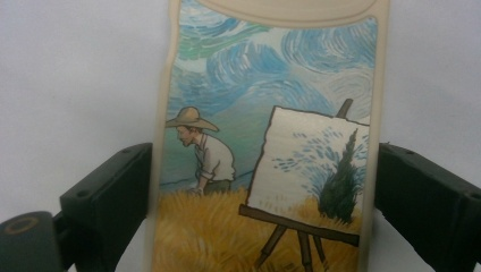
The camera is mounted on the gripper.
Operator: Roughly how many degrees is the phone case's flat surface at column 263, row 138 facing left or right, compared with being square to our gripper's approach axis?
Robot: 1 degree left
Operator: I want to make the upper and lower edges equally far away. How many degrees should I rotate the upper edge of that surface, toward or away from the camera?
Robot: Turn it 2 degrees toward the camera
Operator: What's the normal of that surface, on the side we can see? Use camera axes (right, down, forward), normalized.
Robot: [0.00, -0.05, -1.00]
